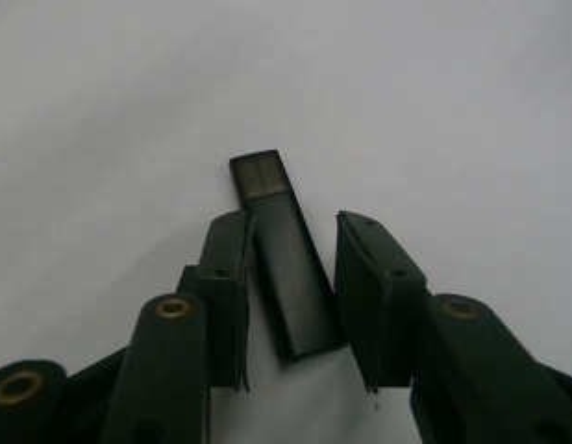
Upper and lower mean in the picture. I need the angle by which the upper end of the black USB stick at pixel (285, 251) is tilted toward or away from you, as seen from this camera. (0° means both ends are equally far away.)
22° away
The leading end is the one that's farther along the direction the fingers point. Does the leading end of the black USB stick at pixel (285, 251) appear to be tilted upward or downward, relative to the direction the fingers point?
Up
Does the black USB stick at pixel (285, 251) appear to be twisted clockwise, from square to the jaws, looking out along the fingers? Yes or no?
No
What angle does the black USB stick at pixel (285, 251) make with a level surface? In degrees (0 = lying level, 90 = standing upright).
2°
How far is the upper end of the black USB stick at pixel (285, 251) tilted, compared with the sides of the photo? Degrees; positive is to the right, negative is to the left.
-16
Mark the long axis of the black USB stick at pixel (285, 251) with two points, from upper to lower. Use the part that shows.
(256, 151) and (316, 355)
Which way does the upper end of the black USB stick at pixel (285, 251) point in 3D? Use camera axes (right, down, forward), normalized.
x=-0.27, y=-0.87, z=0.41
